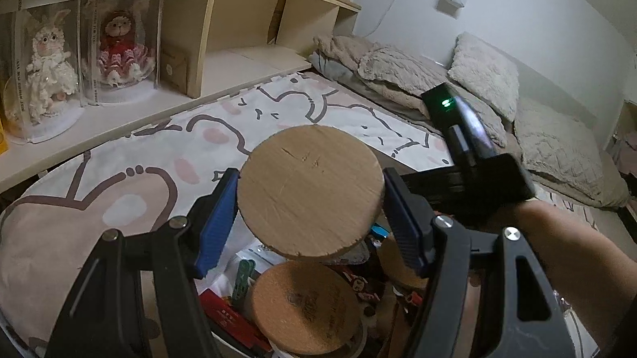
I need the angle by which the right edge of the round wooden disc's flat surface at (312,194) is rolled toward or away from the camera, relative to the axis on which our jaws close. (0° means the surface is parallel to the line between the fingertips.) 4 deg toward
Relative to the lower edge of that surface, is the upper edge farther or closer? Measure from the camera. Farther
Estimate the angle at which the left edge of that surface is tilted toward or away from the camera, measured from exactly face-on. 3 deg away
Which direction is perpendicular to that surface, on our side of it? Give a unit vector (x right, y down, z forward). (-0.03, -0.44, -0.90)
